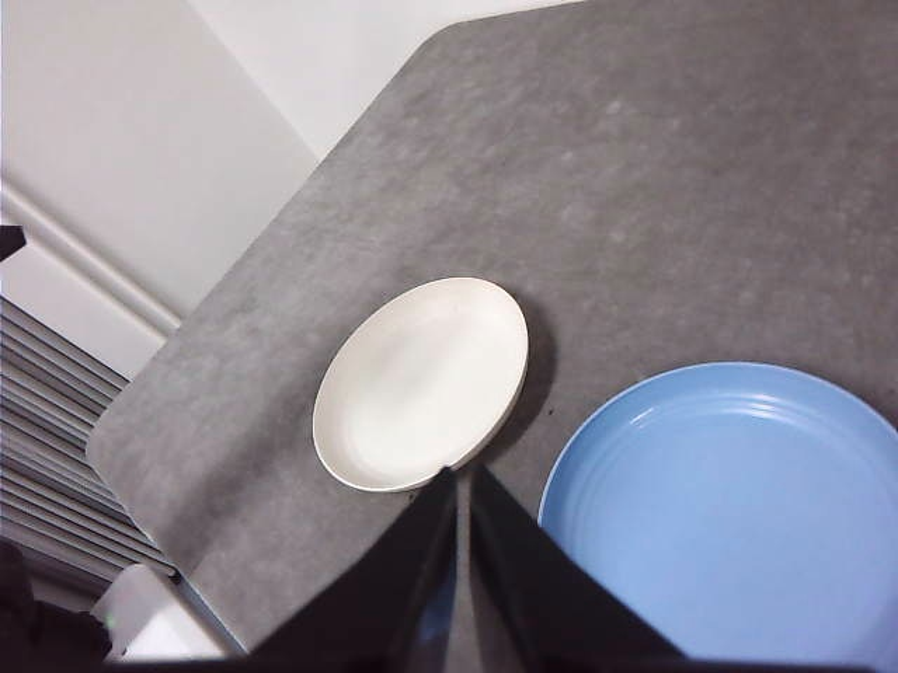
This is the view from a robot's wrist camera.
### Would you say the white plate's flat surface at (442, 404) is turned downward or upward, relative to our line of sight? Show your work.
Normal (right, down, forward): [-0.52, -0.53, -0.67]
Result: up

